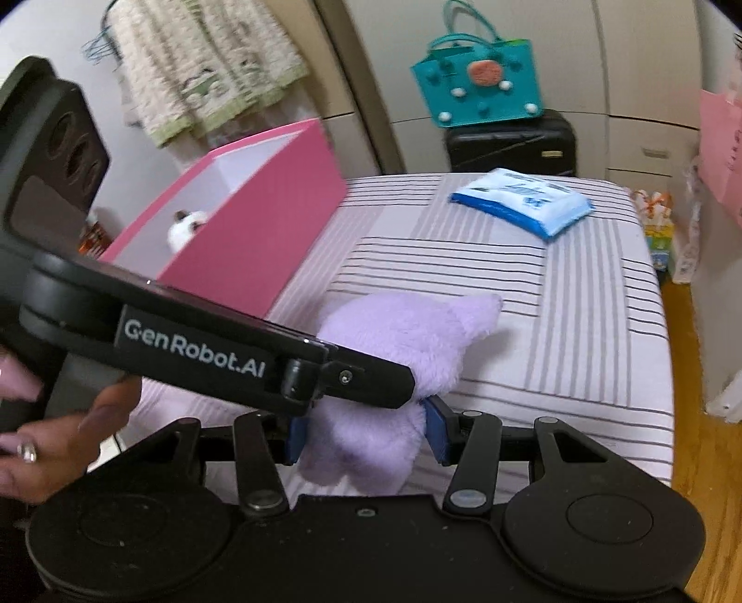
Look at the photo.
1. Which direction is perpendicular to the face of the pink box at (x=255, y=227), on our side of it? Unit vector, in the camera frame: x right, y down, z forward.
[0.90, 0.07, -0.44]
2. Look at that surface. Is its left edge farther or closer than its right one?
closer
